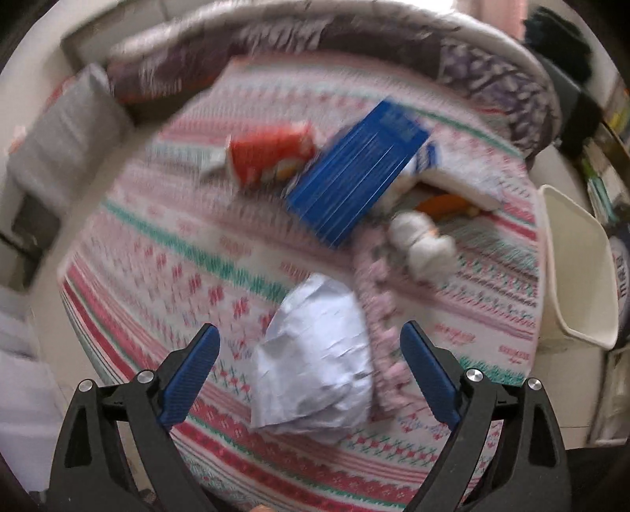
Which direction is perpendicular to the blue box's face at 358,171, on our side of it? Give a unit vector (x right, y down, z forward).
x=0.03, y=0.04, z=-1.00
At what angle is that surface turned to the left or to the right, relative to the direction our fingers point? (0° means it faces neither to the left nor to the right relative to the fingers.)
0 degrees.
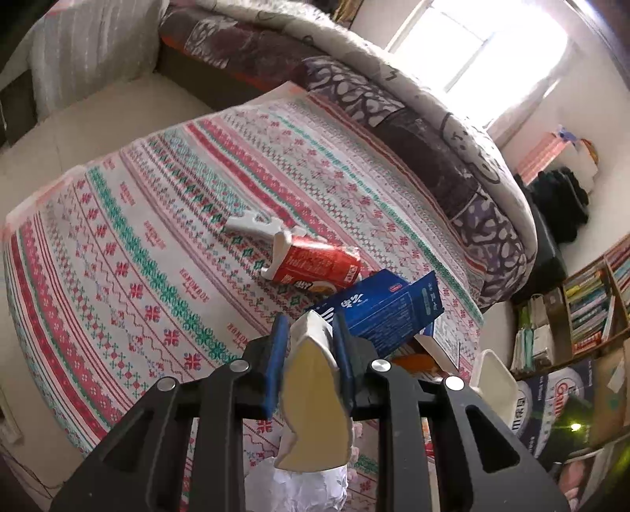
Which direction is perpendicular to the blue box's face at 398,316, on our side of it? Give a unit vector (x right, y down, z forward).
x=0.35, y=-0.01, z=-0.94
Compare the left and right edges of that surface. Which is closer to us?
Left.
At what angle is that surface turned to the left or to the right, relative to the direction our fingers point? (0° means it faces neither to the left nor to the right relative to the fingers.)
19 degrees right.
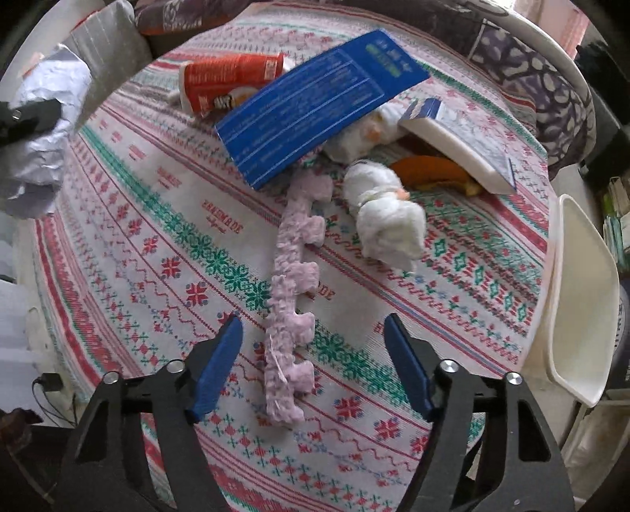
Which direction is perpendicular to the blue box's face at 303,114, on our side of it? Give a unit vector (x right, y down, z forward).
x=0.02, y=0.18, z=-0.98
